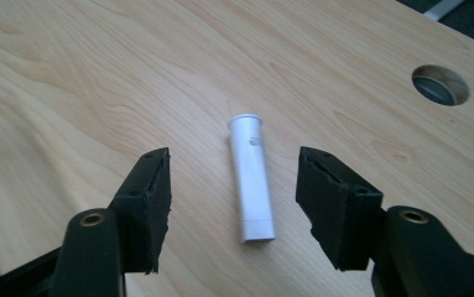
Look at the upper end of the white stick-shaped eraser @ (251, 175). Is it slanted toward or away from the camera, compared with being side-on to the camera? away
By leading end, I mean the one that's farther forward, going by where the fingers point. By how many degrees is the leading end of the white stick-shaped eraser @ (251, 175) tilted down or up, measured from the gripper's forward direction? 47° up
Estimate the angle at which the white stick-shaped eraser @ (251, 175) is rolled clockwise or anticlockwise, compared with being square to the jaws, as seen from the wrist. 7° anticlockwise
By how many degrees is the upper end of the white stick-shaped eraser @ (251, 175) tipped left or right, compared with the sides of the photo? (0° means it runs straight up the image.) 9° left
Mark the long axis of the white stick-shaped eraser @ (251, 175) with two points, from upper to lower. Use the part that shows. (241, 114) and (261, 240)
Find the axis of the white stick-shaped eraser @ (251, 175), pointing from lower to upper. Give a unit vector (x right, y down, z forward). (-0.13, -0.91, 0.40)
